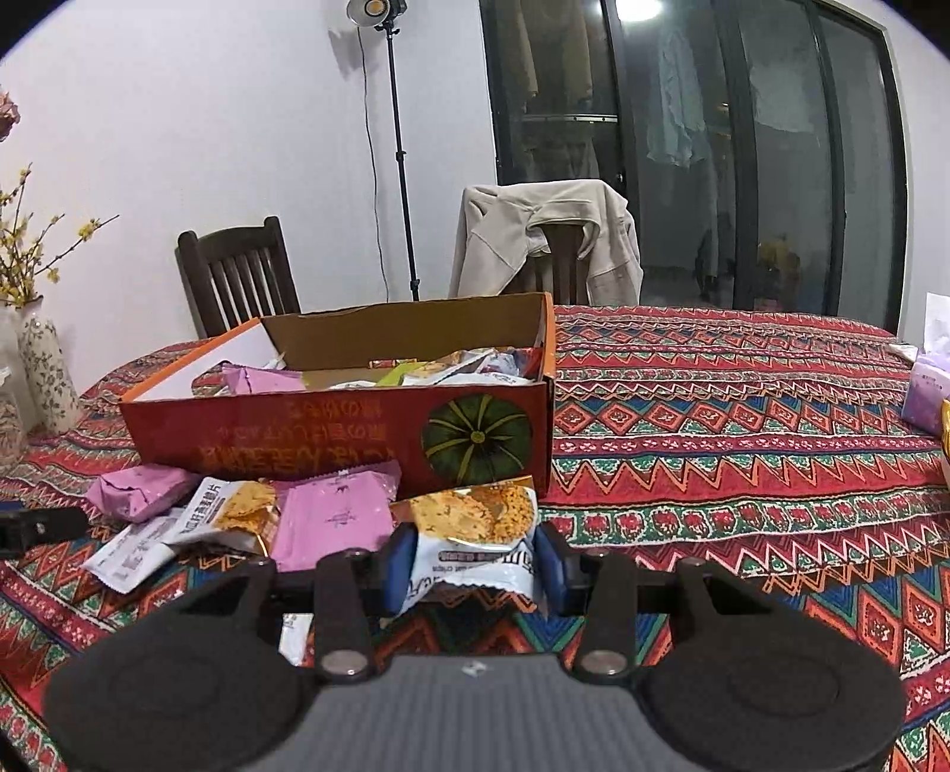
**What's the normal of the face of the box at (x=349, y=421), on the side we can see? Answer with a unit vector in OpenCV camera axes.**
x=-0.14, y=0.42, z=-0.90

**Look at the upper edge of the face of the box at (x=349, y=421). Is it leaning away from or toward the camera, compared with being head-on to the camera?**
toward

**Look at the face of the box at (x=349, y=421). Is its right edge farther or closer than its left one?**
closer

